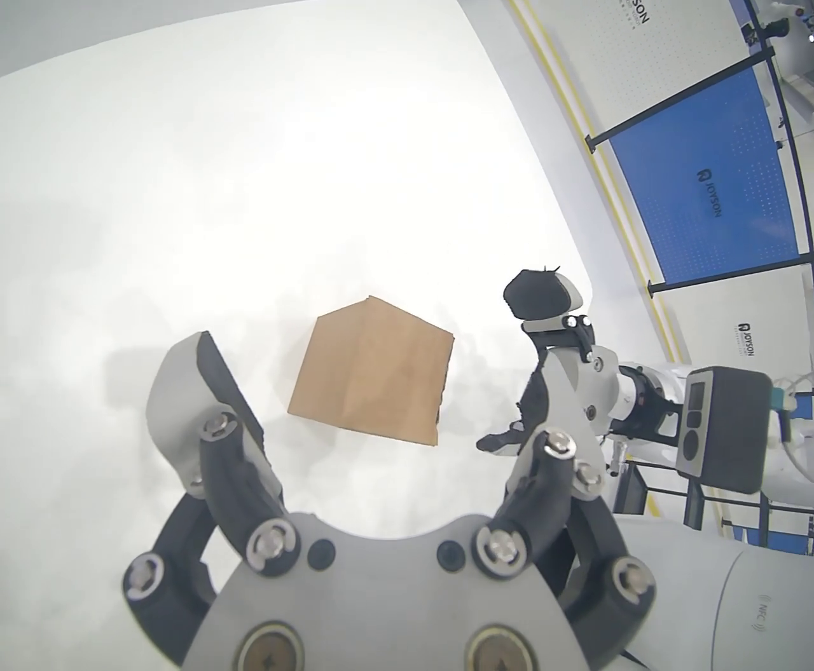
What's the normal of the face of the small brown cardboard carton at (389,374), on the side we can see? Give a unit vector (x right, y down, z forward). [0.62, -0.09, -0.78]
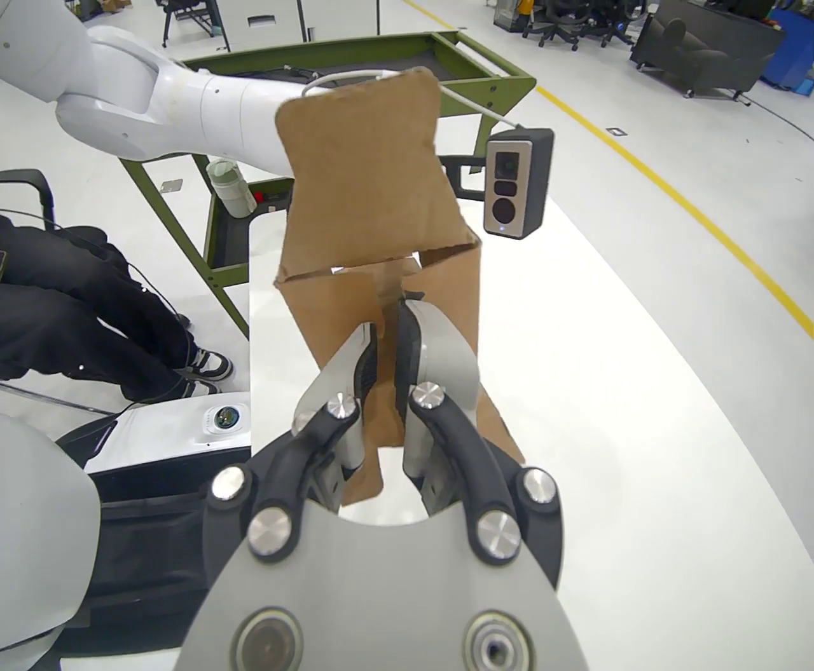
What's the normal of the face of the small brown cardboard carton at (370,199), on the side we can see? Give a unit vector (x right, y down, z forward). [0.21, 0.59, -0.78]
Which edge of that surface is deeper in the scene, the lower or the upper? lower
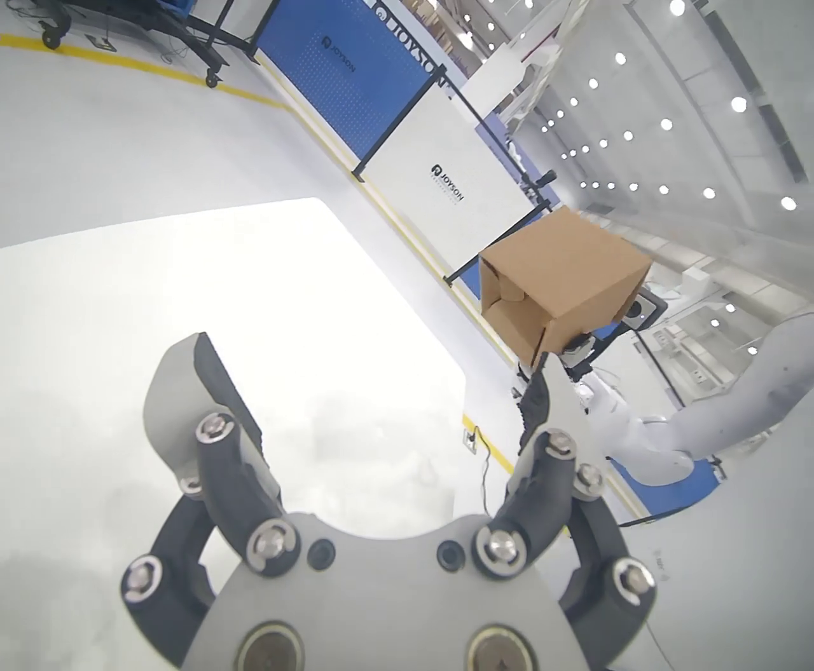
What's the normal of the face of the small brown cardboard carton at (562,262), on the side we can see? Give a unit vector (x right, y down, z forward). [-0.19, -0.51, -0.84]
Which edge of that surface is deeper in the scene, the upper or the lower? upper
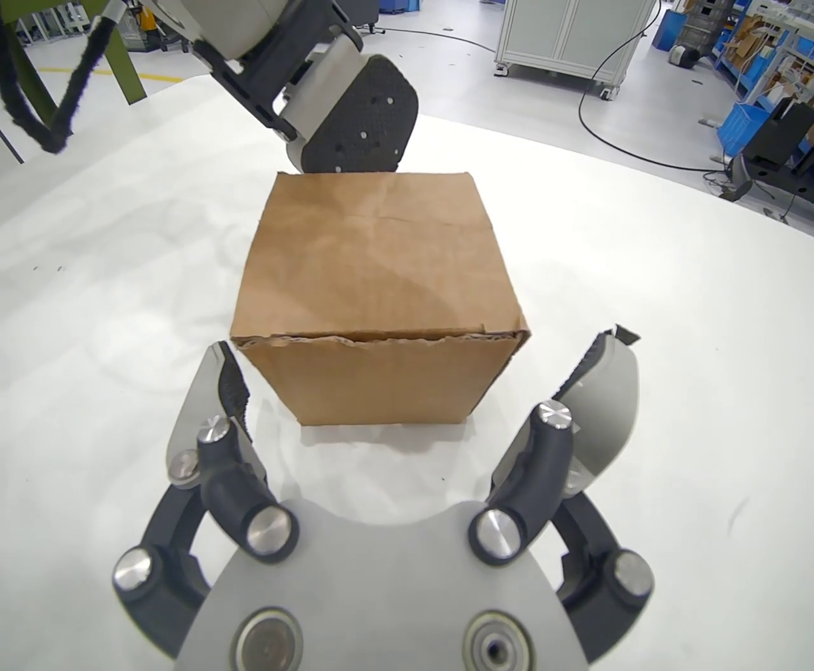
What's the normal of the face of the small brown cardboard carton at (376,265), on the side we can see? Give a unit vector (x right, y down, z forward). [0.03, -0.50, -0.86]
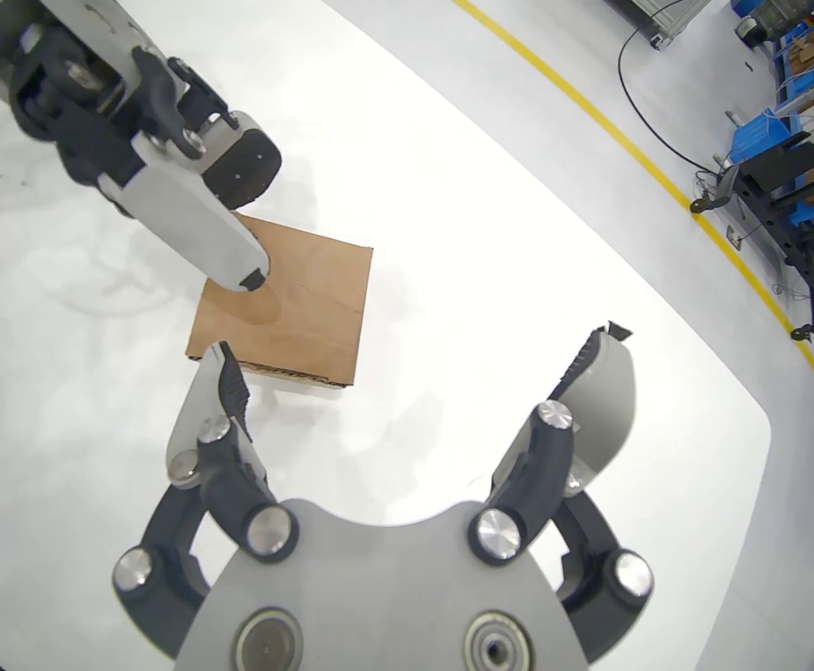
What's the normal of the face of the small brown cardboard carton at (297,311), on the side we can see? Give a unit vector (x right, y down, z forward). [0.26, -0.16, -0.95]
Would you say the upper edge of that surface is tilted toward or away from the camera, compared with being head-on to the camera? away
